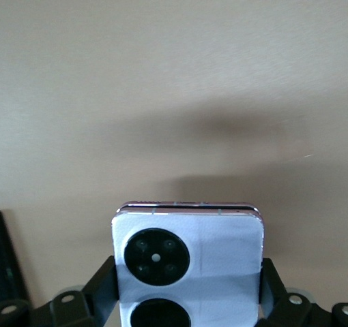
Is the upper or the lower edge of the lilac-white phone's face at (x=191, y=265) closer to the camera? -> Upper
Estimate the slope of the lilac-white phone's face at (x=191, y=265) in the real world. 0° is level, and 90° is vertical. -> 6°
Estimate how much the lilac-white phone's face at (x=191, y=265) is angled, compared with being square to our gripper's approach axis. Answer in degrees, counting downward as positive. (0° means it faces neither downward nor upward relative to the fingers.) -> 8
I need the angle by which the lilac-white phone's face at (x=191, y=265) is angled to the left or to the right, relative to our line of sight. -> 4° left
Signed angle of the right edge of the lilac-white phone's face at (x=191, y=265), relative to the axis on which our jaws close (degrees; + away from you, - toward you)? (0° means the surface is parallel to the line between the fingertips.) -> 0
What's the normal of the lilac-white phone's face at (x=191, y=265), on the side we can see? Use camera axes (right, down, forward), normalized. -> x=-0.12, y=0.21, z=-0.97
